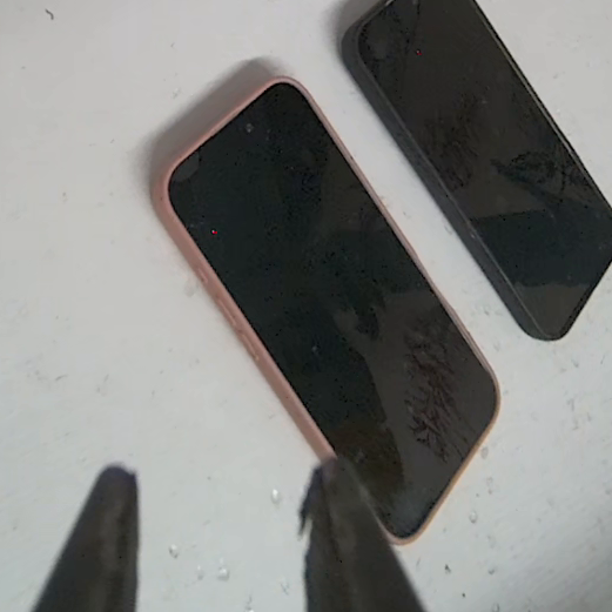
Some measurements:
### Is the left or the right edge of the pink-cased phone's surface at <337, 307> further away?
Right

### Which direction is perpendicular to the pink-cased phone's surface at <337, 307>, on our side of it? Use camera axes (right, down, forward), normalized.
[0.51, -0.03, -0.86]

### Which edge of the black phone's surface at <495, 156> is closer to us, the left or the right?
Left

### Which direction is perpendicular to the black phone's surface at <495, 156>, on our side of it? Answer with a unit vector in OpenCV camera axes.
[0.50, -0.01, -0.87]

